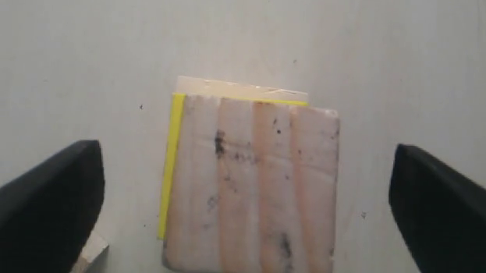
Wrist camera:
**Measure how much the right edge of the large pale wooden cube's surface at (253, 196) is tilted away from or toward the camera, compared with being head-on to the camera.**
3 degrees away

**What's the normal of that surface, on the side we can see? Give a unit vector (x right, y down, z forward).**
[0.03, -0.02, -1.00]

